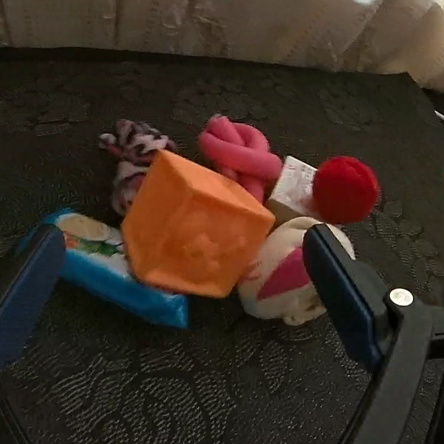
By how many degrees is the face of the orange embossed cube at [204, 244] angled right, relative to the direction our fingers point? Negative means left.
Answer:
16
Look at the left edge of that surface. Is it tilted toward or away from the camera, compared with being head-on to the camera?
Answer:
Toward.
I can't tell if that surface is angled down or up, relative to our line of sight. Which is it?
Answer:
Down.
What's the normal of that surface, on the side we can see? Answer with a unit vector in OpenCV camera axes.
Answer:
(0.38, 0.47, -0.80)
